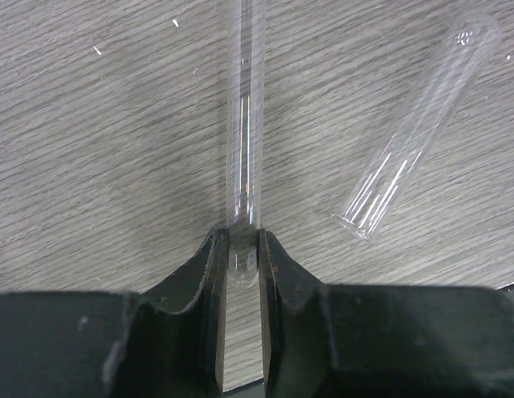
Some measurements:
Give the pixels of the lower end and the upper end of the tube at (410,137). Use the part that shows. (350,231) and (489,13)
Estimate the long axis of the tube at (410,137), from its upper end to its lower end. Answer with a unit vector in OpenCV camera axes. [-0.49, 0.86, 0.14]
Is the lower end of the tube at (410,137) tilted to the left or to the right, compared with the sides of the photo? to the left
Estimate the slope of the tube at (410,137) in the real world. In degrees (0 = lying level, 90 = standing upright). 0°
